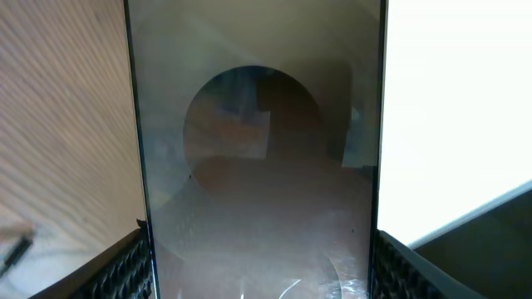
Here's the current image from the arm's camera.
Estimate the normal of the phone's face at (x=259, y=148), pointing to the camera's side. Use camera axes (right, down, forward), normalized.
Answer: [-0.02, 0.21, -0.98]
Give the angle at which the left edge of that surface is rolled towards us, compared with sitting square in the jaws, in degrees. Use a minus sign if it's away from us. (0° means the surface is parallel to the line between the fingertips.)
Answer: 0
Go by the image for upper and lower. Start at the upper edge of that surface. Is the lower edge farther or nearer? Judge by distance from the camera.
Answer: Farther
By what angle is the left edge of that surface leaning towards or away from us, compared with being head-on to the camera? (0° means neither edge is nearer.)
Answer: 2 degrees away
